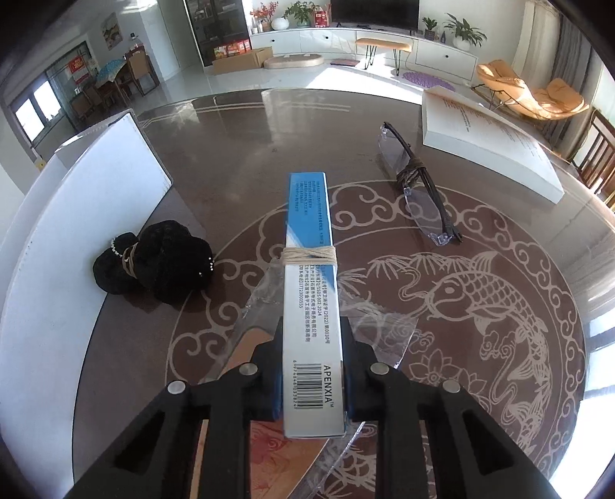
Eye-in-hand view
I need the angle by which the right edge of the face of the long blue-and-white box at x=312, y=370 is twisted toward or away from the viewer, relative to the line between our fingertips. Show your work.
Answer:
Normal (right, down, forward): x=-0.05, y=-0.62, z=-0.78
Line between the fingertips: x=1.00, y=0.00, z=-0.01
Result: Toward by 2 degrees
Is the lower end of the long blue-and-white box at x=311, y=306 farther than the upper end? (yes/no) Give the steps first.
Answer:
Ends: lower x=314, y=438; upper x=308, y=172
Axis, upper to lower (right, down, forward): x=0.01, y=0.80, z=-0.60
Result: No
